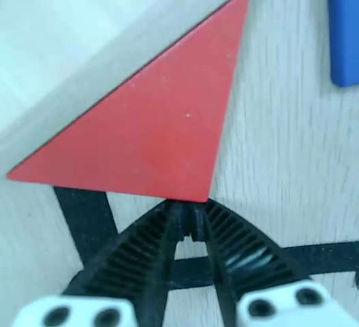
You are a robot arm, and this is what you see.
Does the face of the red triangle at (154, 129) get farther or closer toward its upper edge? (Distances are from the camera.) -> closer
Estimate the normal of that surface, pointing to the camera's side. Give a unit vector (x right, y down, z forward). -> [-0.04, 0.44, -0.90]
